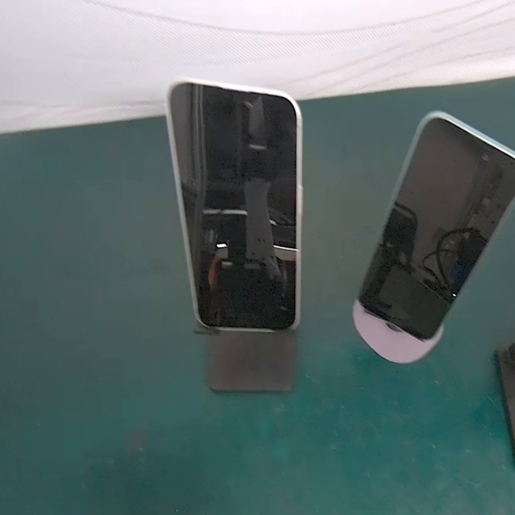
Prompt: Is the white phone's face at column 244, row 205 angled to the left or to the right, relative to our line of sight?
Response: left

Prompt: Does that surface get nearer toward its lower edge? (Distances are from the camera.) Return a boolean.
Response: false

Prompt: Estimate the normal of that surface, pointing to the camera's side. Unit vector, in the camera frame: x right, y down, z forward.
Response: (-0.13, 0.41, -0.90)

